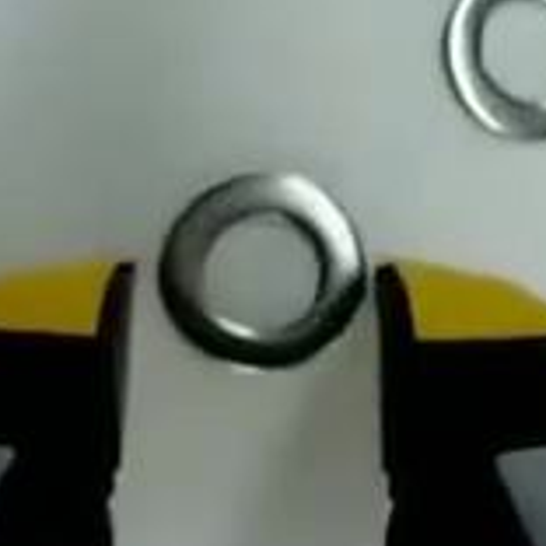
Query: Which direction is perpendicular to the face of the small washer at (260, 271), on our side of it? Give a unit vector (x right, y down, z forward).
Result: (0.03, 0.06, -1.00)
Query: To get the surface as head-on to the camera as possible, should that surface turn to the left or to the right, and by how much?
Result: turn it to the left by 1°
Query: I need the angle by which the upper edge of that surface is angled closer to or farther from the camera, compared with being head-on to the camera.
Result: closer to the camera by 3°
